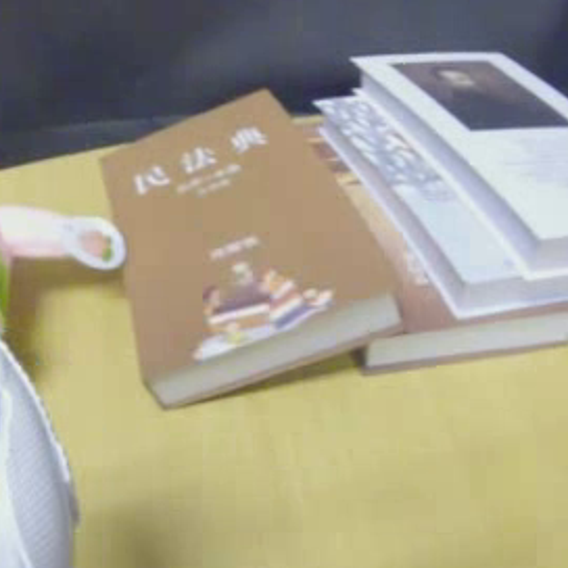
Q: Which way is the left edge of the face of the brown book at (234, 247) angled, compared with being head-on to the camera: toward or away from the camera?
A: Away.
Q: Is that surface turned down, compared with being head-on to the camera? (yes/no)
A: No.
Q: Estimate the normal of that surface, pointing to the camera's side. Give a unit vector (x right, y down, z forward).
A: (-0.27, -0.64, -0.72)
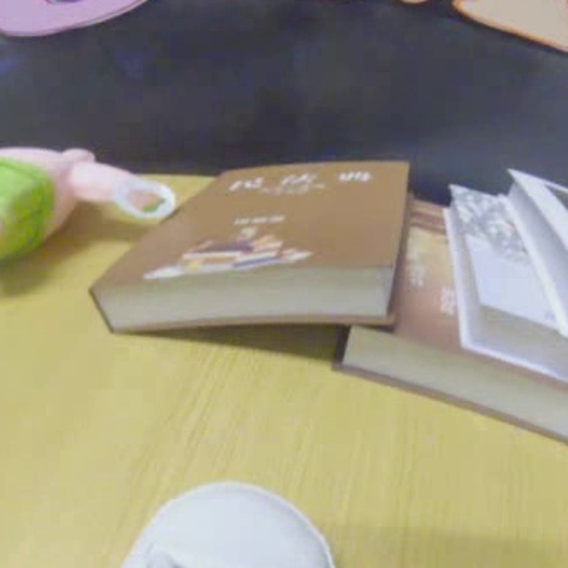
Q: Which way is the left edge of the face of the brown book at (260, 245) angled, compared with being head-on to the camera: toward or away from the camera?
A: Away.
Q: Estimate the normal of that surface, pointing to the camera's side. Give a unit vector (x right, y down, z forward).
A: (-0.17, -0.87, -0.47)
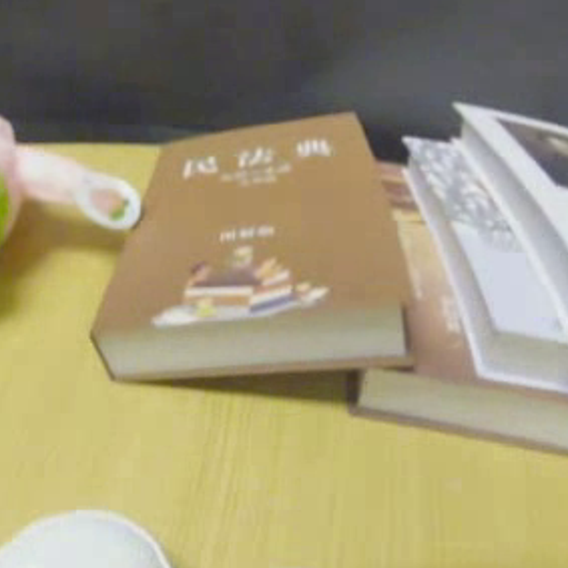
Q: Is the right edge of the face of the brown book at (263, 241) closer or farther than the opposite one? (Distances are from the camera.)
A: Closer.
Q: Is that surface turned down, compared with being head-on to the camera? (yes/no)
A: No.
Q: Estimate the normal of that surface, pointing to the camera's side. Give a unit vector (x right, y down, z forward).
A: (-0.19, -0.81, -0.56)
